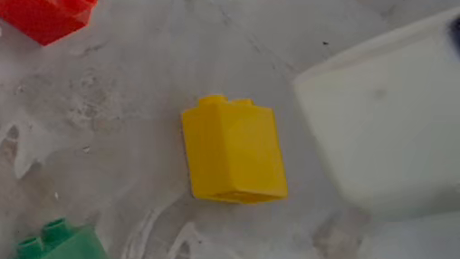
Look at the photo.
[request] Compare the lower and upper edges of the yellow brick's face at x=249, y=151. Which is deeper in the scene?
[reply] The upper edge.
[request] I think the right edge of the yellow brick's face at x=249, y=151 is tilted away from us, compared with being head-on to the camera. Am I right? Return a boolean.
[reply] True
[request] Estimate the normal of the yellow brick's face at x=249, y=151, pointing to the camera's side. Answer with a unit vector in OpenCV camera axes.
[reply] (0.83, -0.26, -0.50)
